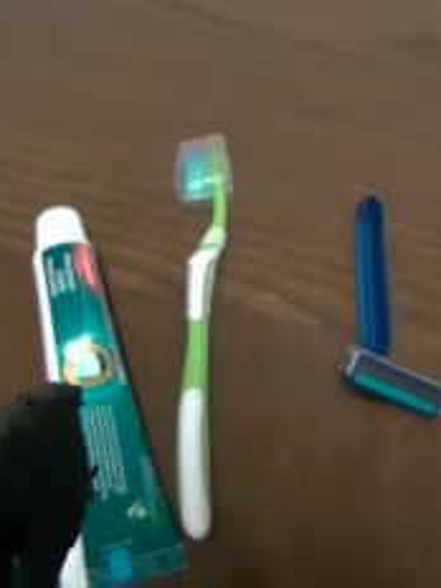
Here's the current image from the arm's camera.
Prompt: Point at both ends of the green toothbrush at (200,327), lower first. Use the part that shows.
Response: (187,539) and (212,135)

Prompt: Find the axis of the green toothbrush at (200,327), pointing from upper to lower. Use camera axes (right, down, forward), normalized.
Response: [-0.01, 0.71, -0.70]

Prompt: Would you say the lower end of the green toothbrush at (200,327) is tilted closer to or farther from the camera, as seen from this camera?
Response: Closer

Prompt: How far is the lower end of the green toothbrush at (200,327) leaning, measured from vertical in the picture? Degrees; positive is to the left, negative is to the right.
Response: 4

